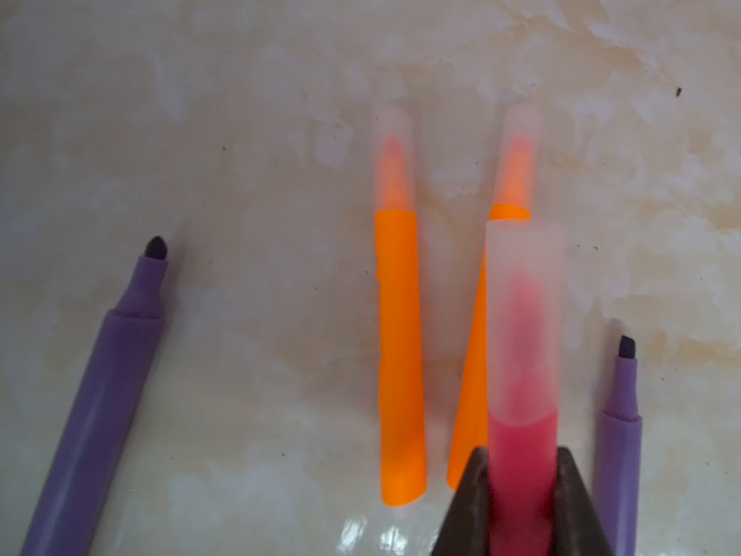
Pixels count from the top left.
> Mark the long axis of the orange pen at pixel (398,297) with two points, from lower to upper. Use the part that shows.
(405,504) and (391,106)
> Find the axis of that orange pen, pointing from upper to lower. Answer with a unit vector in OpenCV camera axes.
[0.03, 0.99, -0.11]
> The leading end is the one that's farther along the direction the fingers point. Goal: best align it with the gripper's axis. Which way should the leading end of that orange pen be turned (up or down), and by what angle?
Turn it down by 55 degrees.
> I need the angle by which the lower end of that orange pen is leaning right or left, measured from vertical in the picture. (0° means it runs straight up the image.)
Right by 2 degrees.
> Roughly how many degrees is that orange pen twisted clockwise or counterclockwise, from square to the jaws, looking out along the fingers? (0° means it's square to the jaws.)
Counterclockwise by 5 degrees.
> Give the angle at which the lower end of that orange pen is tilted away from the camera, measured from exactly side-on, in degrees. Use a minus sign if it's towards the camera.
-4
